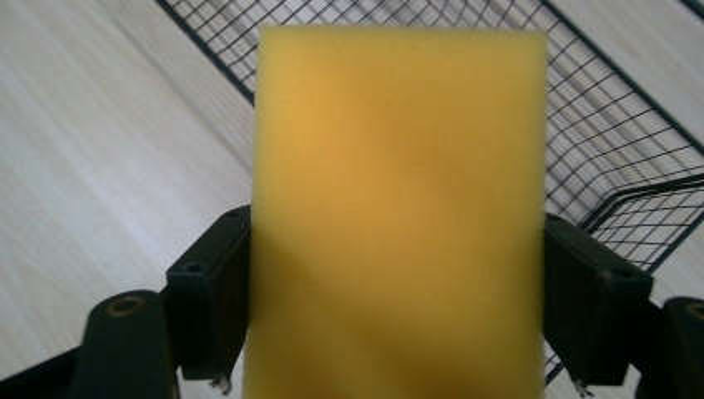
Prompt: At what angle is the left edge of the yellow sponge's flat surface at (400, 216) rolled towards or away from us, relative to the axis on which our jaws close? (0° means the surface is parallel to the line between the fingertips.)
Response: 0 deg

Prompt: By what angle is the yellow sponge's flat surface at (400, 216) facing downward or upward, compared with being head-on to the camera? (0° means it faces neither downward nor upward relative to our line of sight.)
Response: downward by 3 deg

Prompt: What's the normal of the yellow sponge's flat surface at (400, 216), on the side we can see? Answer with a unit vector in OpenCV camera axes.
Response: x=0.00, y=0.00, z=-1.00

